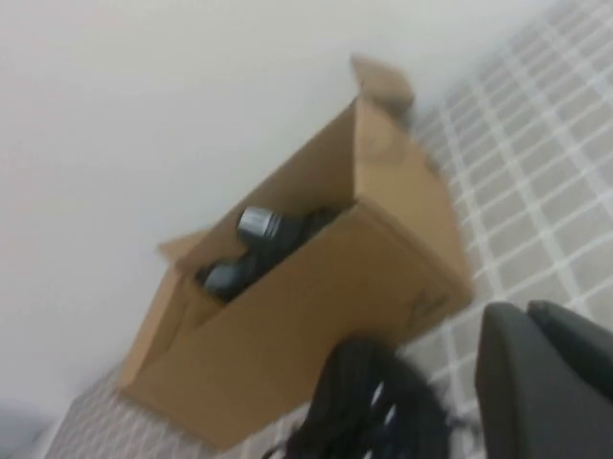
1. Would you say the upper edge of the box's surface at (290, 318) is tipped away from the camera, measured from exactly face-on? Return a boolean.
False
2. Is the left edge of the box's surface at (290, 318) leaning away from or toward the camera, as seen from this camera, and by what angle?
6° away
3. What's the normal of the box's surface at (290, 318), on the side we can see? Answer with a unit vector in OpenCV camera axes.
[-0.05, 0.59, -0.81]
